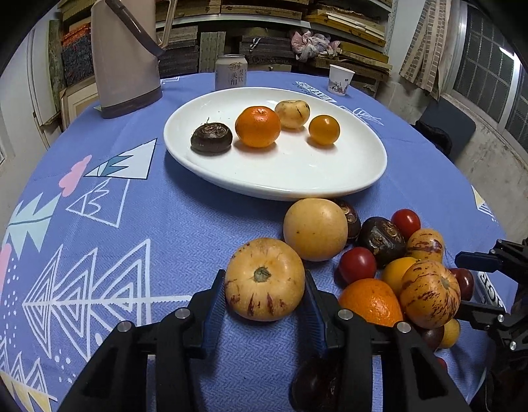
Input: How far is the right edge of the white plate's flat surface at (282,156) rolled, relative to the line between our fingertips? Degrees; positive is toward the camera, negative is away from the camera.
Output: -5
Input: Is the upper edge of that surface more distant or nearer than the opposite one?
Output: More distant
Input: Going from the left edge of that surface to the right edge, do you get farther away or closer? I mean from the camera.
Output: Farther away
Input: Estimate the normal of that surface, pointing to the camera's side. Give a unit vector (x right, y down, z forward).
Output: (0.10, -0.66, -0.75)
